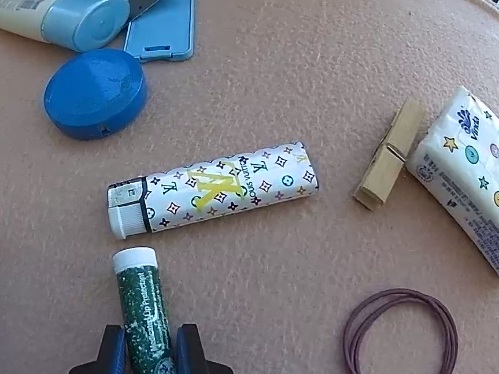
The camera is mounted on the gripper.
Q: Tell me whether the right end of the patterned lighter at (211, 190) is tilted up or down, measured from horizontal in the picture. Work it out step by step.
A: Ends: right (315, 165); left (107, 217)
Result: up
